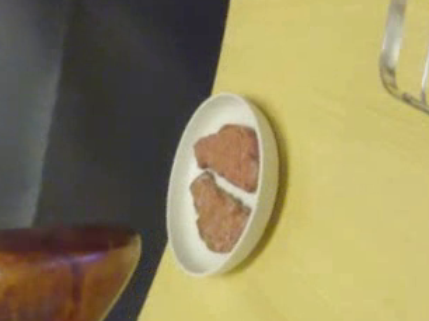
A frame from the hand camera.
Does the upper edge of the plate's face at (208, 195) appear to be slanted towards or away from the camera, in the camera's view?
away
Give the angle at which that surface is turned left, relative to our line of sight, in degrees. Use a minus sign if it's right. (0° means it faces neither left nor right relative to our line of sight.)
57
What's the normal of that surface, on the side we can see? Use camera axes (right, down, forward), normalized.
[-0.83, -0.18, -0.54]
